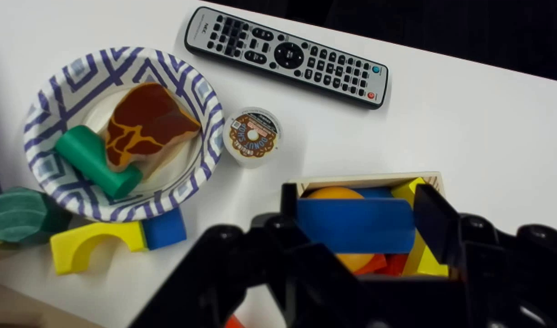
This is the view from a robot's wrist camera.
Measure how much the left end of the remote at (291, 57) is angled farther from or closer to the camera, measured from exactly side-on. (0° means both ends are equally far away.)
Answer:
0°
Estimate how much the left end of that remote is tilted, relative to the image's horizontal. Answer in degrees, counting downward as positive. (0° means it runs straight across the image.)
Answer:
-18
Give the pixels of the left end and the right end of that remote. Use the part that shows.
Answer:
(187, 23) and (388, 88)
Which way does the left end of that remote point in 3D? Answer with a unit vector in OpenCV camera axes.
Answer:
(-0.96, -0.28, -0.05)
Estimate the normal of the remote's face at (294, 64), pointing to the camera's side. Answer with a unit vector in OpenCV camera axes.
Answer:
(0.12, -0.25, -0.96)
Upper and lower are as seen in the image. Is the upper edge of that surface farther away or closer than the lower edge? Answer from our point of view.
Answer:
Farther away
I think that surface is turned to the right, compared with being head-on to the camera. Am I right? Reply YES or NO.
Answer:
YES
